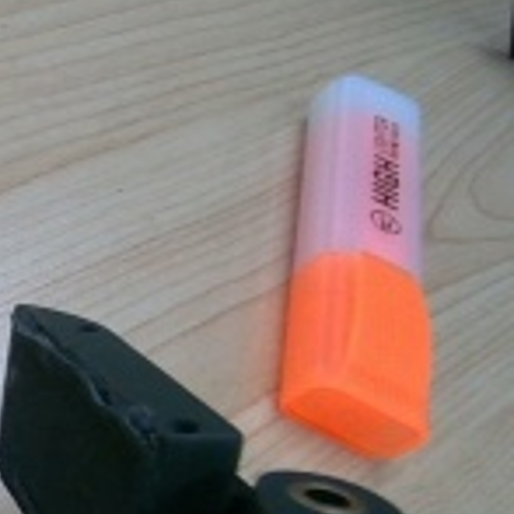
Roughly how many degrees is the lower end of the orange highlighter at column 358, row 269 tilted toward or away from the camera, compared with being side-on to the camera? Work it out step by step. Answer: Ends: lower column 350, row 455; upper column 366, row 73
Axis, upper to lower (right, down, forward): (-0.06, 0.62, -0.78)
Result: 53° toward the camera
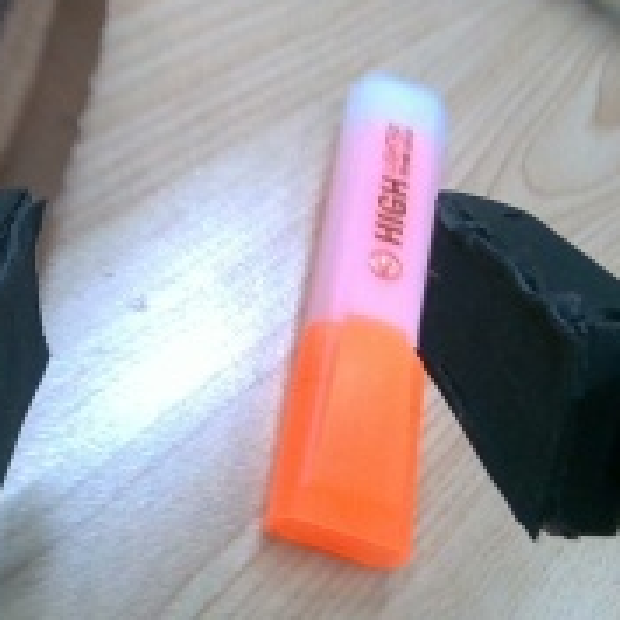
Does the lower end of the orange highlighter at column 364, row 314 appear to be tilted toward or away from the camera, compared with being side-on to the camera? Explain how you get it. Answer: Ends: lower column 328, row 557; upper column 399, row 76
Axis, upper to lower (right, down, forward): (-0.16, 0.79, -0.59)
Result: Toward the camera
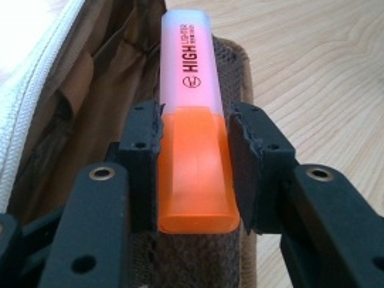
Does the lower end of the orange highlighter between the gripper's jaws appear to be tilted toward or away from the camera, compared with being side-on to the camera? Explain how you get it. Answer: Ends: lower column 199, row 234; upper column 187, row 9
Axis, upper to lower (right, down, forward): (0.04, 0.82, -0.57)
Result: Toward the camera
